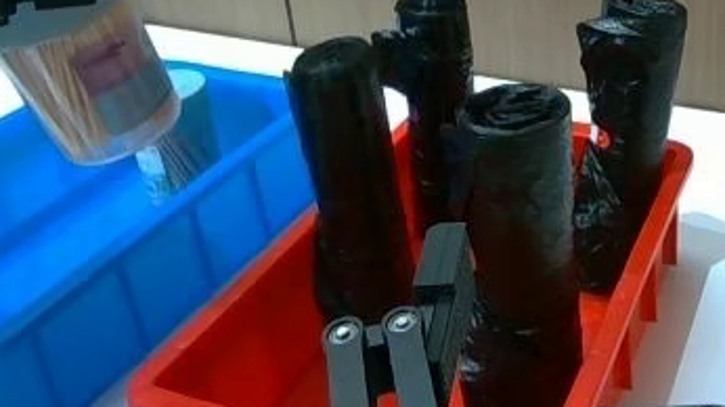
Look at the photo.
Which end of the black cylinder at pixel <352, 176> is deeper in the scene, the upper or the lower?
The lower end
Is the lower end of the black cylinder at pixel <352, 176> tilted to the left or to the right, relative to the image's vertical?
To the right
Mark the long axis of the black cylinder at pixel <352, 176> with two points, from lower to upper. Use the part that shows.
<375, 320> and <331, 39>
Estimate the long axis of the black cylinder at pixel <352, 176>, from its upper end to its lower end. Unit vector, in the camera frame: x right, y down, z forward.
[0.16, 0.85, 0.51]
